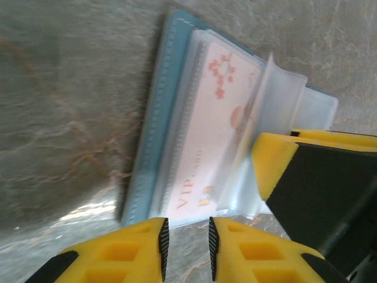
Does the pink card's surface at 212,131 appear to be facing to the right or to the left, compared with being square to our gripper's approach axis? right
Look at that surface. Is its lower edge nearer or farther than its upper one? farther
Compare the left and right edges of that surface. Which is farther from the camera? right
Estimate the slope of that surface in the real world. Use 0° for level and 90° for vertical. 1°
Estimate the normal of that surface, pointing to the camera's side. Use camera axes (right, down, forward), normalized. [0.59, 0.27, -0.76]
